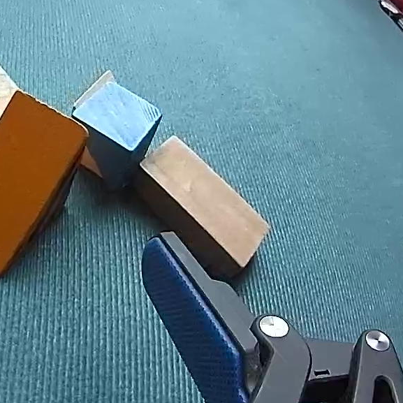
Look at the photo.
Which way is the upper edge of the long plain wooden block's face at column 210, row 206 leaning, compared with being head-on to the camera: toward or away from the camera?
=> away from the camera
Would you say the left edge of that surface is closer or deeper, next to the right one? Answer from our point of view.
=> closer
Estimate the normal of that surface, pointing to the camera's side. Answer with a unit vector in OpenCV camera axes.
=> x=0.44, y=-0.54, z=-0.72
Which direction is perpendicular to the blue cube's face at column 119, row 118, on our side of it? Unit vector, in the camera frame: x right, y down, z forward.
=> x=0.41, y=-0.56, z=-0.72
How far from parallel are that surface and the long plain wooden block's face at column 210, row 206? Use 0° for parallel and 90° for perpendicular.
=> 2 degrees
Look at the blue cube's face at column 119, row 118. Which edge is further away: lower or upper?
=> the upper edge
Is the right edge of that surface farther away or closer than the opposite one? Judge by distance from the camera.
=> farther away
